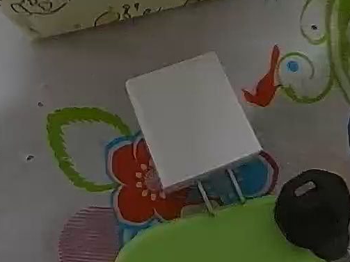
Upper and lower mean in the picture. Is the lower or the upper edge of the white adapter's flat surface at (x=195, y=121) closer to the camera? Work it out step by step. Normal (right, down, forward): x=0.01, y=-0.21, z=-0.98
Result: lower
